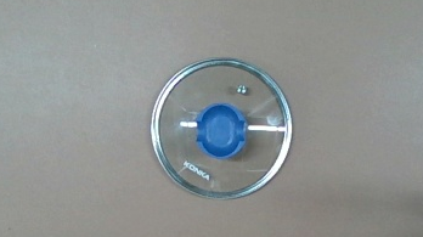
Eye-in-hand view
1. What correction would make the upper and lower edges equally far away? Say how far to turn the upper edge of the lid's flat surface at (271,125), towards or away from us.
0°
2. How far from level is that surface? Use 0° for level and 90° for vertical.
0°
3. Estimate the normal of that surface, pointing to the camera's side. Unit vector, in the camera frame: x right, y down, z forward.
x=-0.03, y=-0.02, z=-1.00
